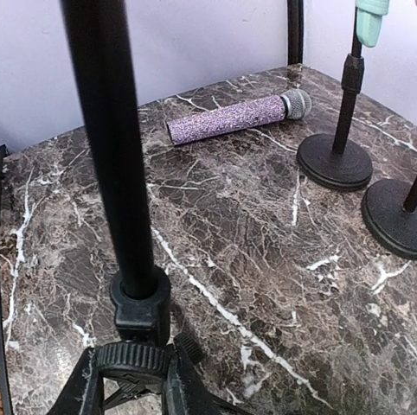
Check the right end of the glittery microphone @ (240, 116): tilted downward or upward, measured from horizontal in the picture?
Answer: Up
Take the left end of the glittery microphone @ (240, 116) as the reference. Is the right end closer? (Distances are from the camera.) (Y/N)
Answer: N
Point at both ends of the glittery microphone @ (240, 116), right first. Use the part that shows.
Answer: (310, 100) and (170, 135)
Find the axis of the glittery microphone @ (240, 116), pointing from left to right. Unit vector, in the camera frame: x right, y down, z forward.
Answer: (0.94, -0.28, 0.18)
